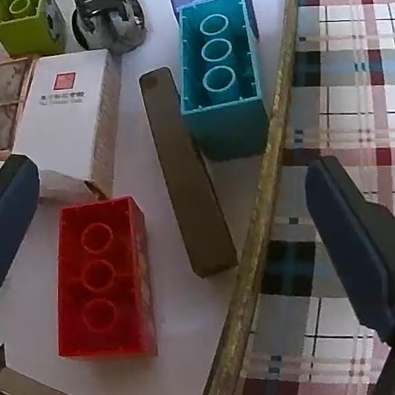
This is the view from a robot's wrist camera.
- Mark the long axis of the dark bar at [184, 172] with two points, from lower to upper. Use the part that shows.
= [219, 273] and [150, 71]
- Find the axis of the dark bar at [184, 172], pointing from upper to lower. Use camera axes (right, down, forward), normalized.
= (0.30, 0.86, -0.42)
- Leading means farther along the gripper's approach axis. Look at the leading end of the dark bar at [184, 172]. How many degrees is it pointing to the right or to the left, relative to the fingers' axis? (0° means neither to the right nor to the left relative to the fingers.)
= 17° left
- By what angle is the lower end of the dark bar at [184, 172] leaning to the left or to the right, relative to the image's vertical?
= 19° right
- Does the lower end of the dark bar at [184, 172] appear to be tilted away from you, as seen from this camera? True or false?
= false
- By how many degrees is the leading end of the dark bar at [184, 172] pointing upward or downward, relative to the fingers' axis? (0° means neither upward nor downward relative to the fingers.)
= 28° up
